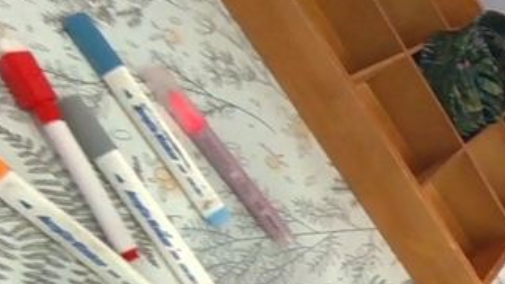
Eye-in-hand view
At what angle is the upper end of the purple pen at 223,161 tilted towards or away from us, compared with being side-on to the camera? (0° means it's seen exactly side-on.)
Away from us by 2°.

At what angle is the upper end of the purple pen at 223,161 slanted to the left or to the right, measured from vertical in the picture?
To the left by 39°.

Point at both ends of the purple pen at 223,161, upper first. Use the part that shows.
148,67 and 289,244

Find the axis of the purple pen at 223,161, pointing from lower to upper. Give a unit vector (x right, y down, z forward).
(-0.58, -0.81, 0.04)

